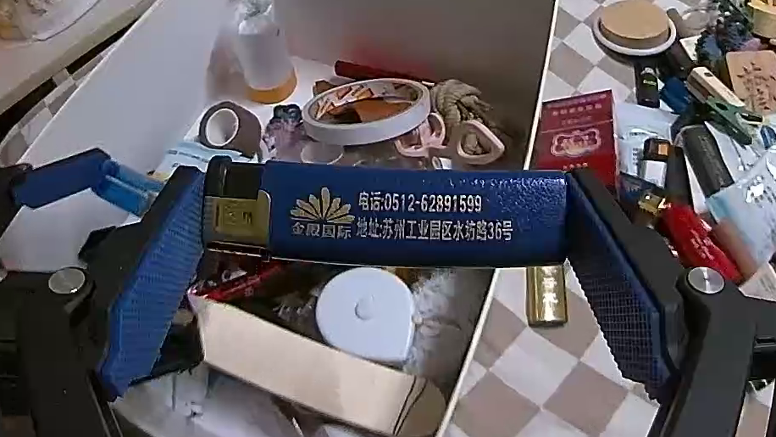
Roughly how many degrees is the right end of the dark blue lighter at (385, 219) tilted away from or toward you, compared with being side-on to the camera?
Toward me by 1°.
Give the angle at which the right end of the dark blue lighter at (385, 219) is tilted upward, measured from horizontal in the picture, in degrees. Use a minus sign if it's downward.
-4
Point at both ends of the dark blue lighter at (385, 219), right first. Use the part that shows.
(567, 224) and (203, 199)
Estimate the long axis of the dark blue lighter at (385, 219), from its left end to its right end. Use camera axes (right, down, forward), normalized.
(1.00, 0.07, 0.00)
